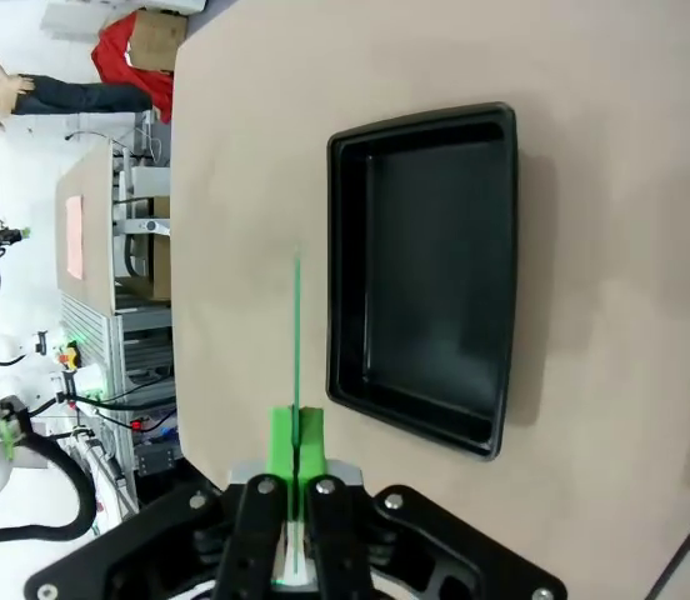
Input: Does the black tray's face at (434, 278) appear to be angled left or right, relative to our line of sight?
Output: Left.
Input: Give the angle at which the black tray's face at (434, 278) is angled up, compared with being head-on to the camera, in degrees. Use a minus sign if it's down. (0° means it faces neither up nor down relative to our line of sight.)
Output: -3
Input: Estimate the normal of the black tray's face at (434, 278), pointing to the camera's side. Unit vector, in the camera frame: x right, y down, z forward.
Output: [-0.70, 0.08, -0.71]
